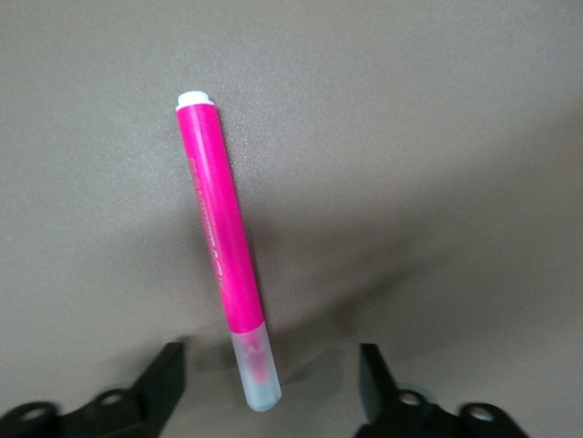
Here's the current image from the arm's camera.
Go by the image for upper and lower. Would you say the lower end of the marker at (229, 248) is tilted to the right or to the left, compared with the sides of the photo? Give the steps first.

Ends: lower (266, 410); upper (193, 91)
Result: right

